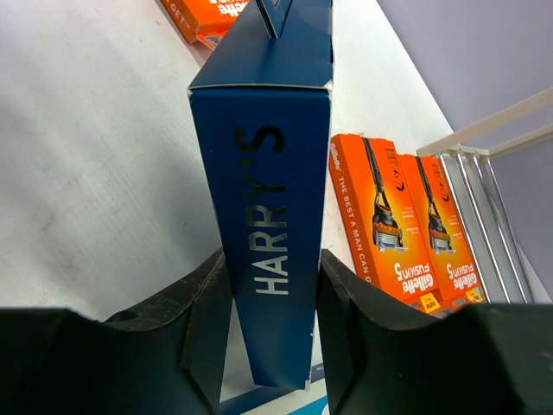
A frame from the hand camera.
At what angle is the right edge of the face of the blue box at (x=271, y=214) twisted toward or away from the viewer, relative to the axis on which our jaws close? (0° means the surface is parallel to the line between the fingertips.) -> Toward by 7 deg
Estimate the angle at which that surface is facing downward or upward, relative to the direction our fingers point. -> Up by 6 deg
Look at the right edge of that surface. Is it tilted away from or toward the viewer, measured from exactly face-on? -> Toward
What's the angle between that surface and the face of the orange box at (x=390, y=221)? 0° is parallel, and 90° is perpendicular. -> 74 deg
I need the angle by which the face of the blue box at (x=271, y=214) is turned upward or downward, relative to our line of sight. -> Down by 45 deg
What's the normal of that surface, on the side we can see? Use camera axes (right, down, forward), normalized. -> (-0.11, 0.69, -0.72)
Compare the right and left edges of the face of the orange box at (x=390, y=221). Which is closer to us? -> Left
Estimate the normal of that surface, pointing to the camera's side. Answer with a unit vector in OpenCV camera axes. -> (0.59, -0.28, -0.76)
